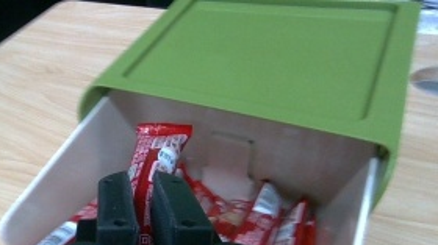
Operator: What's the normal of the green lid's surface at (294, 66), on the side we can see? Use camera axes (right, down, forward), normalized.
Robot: [0.02, -0.78, -0.63]
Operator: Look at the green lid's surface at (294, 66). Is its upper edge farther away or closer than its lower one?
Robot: Farther away
